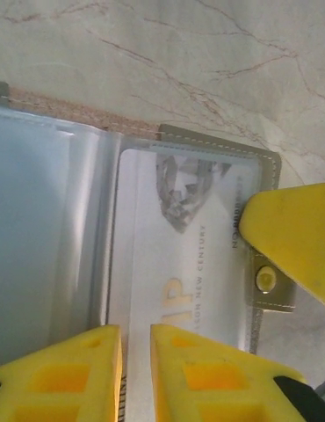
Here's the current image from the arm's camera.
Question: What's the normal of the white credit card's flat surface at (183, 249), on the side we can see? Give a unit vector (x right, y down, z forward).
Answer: [0.63, 0.05, -0.78]

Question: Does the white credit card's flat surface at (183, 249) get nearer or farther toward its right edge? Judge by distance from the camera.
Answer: Farther.

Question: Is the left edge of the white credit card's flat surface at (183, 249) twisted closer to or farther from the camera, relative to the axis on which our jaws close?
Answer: Closer to the camera.

